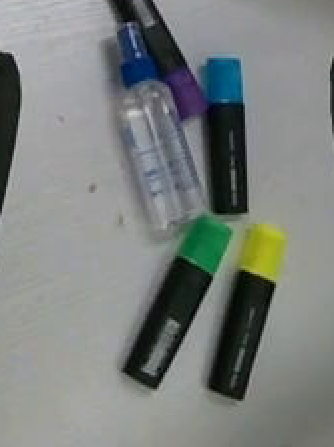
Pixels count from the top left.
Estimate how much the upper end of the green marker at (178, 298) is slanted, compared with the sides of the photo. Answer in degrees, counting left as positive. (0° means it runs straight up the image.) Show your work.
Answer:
Ends: upper (217, 221); lower (136, 381)
Result: -27
